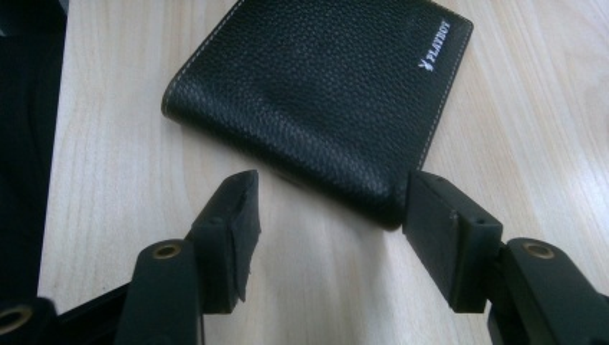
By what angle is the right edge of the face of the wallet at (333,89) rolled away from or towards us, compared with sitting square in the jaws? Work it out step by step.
Normal (right, down, forward): [0.12, -0.31, -0.94]
Line between the fingertips: [1.00, 0.01, 0.01]
Result: Away by 6 degrees.

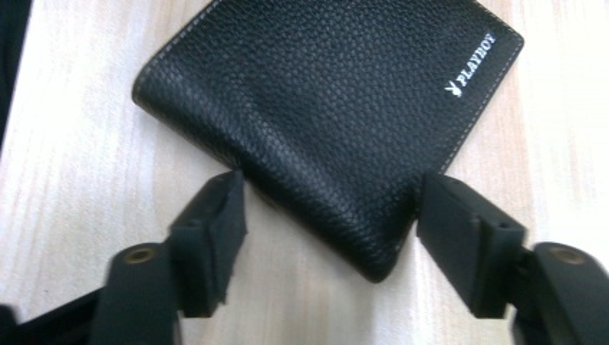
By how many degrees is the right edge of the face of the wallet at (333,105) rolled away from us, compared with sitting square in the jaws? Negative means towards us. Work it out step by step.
Normal (right, down, forward): [0.17, -0.16, -0.97]
Line between the fingertips: [1.00, 0.01, 0.01]
Result: 10

